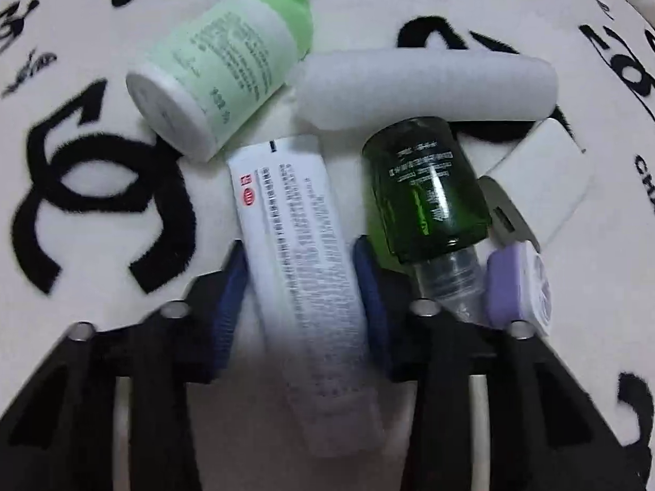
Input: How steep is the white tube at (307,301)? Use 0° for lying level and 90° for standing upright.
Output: 2°
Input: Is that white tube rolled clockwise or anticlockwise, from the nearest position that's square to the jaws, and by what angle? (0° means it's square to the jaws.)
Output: anticlockwise by 18°
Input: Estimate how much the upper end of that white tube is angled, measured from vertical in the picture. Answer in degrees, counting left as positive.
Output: 14
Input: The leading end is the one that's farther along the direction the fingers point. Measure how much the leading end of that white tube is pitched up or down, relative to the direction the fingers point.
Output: up by 47°
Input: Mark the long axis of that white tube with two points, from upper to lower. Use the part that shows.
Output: (271,140) and (348,456)
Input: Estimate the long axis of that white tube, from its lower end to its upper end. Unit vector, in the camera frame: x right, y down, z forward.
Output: (-0.25, -0.94, 0.23)
